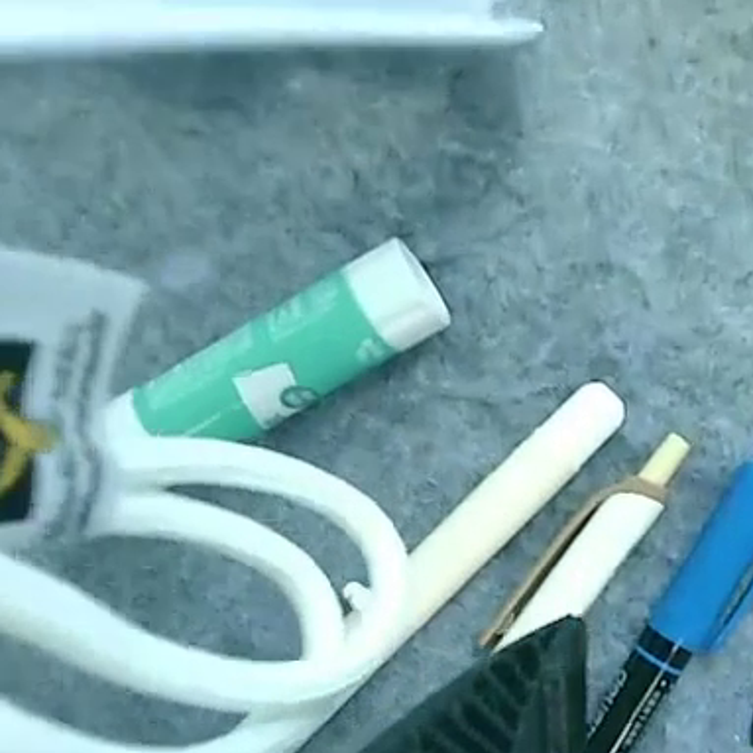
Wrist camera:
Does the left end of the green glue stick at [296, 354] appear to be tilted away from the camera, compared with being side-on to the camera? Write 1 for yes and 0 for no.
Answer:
1
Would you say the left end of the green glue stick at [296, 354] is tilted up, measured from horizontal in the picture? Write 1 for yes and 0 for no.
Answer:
0
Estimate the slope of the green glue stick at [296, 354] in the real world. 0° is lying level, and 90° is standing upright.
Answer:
0 deg
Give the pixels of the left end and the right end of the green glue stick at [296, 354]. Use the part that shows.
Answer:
[150, 439] and [429, 276]
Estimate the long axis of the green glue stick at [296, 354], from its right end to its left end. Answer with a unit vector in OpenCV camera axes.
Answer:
(-0.83, 0.52, 0.19)
